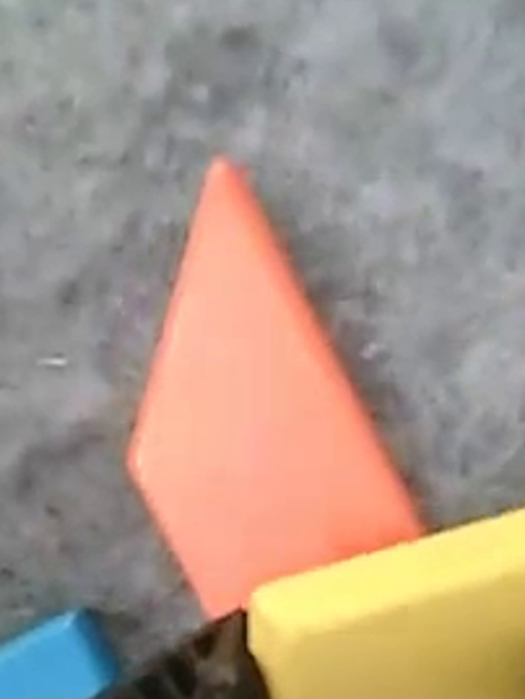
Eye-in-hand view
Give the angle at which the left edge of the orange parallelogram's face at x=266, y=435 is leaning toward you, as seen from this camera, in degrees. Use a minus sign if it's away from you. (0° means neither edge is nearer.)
-5
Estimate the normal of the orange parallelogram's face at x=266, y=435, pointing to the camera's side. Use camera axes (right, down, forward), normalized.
(-0.09, 0.03, -1.00)
